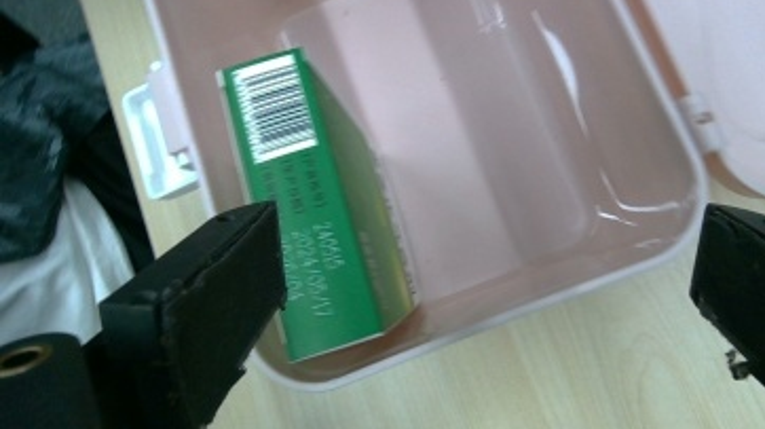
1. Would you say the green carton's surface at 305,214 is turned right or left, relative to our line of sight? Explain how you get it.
Normal (right, down, forward): [-0.17, -0.08, -0.98]
Result: Left.
